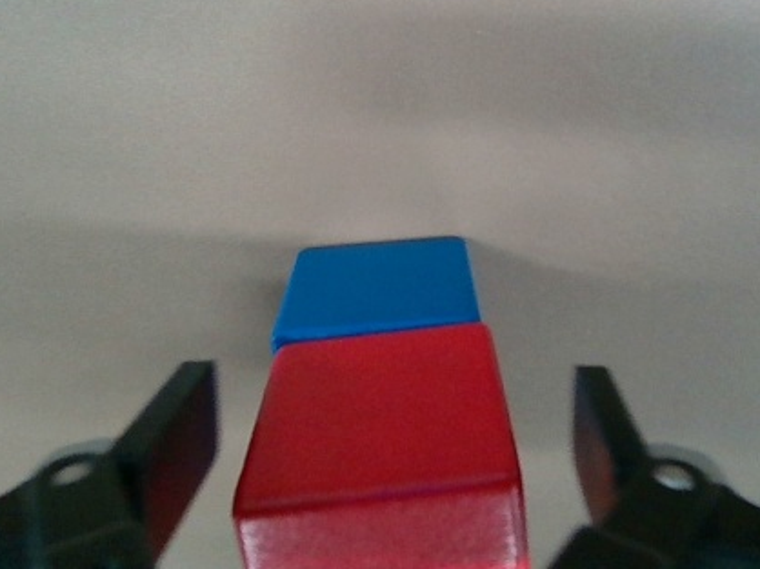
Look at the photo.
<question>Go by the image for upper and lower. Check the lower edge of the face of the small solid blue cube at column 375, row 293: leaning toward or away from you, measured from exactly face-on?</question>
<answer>toward</answer>
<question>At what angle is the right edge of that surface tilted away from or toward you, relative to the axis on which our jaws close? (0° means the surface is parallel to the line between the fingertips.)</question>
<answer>2 degrees toward</answer>
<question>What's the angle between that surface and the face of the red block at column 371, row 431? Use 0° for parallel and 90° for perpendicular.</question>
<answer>2 degrees</answer>
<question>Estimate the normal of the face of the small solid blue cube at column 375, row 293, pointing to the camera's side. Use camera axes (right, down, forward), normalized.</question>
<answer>x=-0.09, y=-0.87, z=-0.48</answer>
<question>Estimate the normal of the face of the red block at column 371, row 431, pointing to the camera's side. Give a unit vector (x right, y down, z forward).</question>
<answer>x=-0.09, y=-0.86, z=-0.50</answer>
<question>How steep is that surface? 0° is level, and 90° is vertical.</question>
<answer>87 degrees</answer>
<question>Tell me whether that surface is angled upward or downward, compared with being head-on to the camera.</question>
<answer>up</answer>
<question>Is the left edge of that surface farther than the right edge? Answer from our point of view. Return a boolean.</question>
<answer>true</answer>
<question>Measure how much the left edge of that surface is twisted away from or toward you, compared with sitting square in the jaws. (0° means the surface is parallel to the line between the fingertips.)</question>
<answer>2 degrees away</answer>
